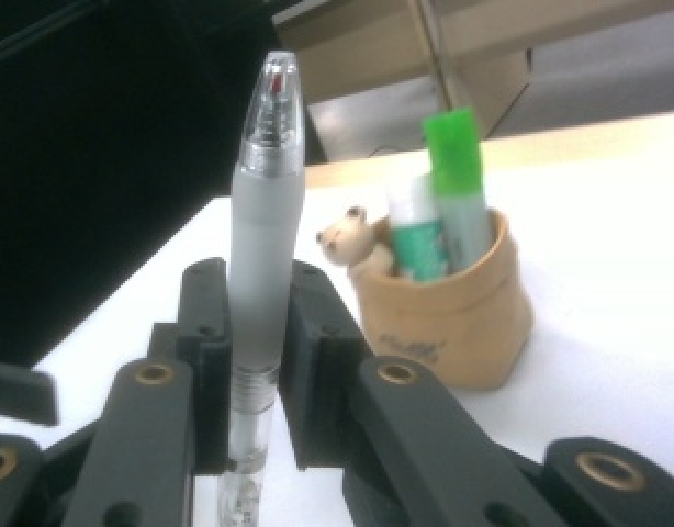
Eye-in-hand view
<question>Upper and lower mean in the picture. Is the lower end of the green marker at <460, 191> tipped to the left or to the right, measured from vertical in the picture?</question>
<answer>To the right</answer>
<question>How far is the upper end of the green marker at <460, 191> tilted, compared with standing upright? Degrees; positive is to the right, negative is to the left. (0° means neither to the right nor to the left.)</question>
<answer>8</answer>
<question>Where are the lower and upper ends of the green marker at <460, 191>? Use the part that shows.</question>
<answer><472, 268> and <448, 112></answer>
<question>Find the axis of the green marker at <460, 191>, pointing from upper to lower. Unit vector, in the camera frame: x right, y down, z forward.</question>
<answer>(0.18, 0.97, 0.18)</answer>
